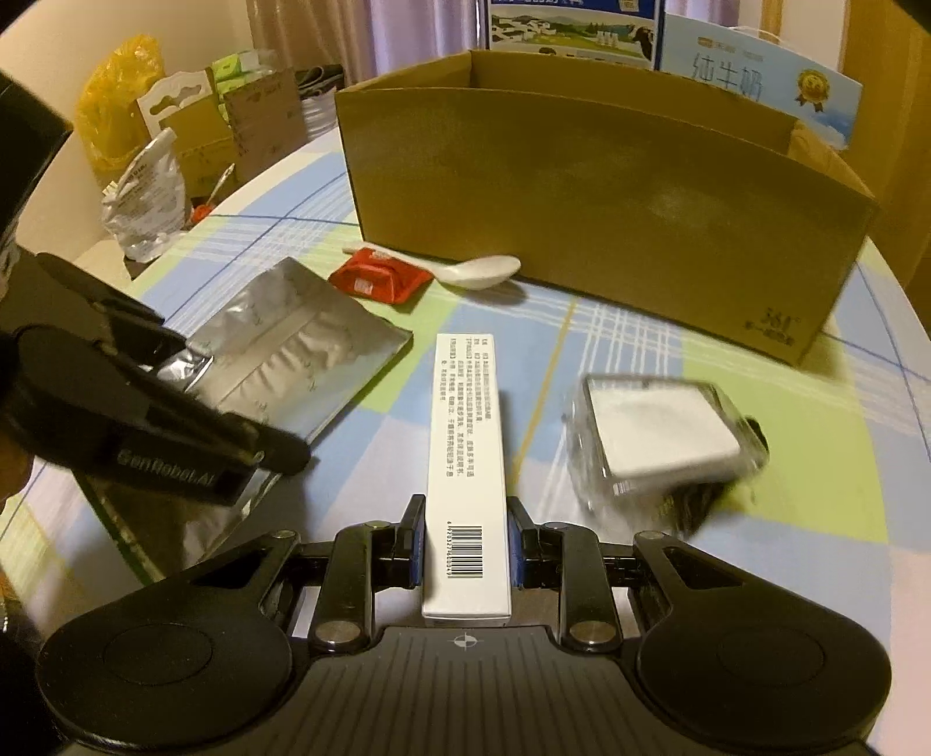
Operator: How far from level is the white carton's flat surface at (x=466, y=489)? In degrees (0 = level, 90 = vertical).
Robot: 3°.
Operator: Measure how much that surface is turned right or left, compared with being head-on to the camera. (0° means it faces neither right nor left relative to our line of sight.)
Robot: 0°.
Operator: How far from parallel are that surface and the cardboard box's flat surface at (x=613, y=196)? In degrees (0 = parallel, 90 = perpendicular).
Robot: 85°.
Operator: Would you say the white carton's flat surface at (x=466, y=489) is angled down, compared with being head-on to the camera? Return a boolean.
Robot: False
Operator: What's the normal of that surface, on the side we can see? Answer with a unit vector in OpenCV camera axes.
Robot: x=0.00, y=-0.70, z=-0.72
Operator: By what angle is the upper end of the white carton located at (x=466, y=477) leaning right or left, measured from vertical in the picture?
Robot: 0°.
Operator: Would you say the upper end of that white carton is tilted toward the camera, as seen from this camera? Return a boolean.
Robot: False
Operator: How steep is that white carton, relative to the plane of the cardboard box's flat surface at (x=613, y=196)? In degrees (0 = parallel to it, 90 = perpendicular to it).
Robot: 64°.
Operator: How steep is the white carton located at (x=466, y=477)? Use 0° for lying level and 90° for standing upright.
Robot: 3°.
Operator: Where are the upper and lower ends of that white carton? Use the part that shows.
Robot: (x=466, y=333) and (x=466, y=620)
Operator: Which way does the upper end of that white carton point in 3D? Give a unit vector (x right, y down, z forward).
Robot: x=0.00, y=-0.72, z=0.70
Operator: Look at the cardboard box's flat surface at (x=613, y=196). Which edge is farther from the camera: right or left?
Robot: Left.
